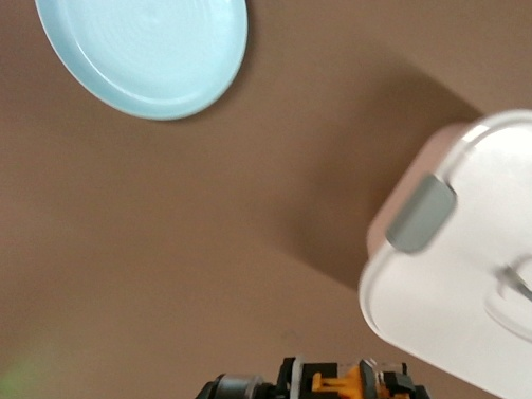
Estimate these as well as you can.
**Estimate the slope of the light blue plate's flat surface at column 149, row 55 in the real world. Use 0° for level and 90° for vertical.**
2°.

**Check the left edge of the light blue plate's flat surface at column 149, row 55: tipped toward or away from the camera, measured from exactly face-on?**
Away.

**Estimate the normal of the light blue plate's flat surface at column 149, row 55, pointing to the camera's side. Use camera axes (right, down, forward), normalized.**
[-0.11, 0.27, -0.96]

